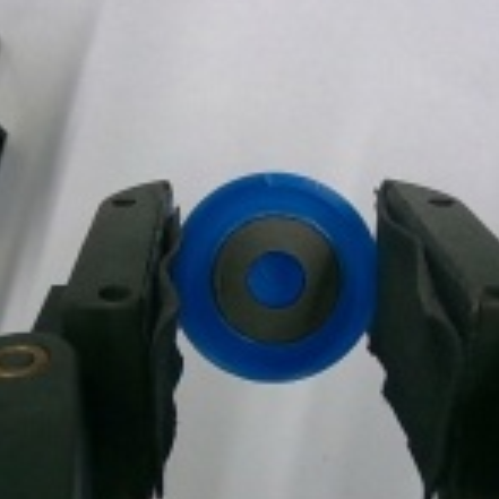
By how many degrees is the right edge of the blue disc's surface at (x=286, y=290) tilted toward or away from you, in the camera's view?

5 deg away from me

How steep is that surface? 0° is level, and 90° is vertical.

15 deg

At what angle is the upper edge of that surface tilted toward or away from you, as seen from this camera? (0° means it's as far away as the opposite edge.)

8 deg toward me

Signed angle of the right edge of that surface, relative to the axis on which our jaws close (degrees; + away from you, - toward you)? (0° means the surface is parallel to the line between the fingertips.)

0

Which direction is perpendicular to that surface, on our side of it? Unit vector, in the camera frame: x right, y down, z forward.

(0.03, 0.08, -1.00)

